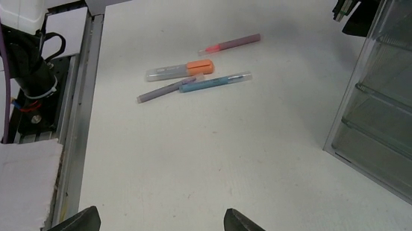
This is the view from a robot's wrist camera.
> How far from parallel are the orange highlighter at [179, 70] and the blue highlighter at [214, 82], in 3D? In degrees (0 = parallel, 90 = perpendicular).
8 degrees
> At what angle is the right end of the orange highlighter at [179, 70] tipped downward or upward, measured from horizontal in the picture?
up by 10 degrees
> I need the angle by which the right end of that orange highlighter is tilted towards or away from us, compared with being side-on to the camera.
towards by 8 degrees
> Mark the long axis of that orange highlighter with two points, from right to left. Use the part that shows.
[213, 64] and [145, 77]
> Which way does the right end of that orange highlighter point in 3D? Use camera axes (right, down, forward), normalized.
x=0.99, y=-0.13, z=-0.07
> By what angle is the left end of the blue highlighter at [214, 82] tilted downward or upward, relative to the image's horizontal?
down by 11 degrees
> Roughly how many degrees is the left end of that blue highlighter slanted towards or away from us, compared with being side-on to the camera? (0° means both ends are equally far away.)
towards by 6 degrees
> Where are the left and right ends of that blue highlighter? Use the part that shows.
[179, 89] and [251, 75]
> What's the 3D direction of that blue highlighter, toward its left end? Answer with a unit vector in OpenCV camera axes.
x=-0.98, y=0.18, z=-0.06
